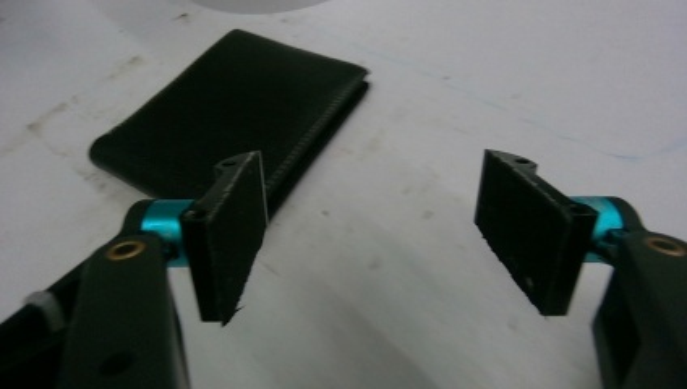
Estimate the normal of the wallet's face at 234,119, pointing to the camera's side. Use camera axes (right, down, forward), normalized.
[-0.09, -0.52, -0.85]

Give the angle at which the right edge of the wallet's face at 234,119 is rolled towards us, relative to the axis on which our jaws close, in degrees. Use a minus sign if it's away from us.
6

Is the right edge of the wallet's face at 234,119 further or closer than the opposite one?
closer

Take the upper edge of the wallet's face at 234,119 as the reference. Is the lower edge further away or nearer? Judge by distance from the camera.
nearer

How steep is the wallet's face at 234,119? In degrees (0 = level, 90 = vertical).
1 degree

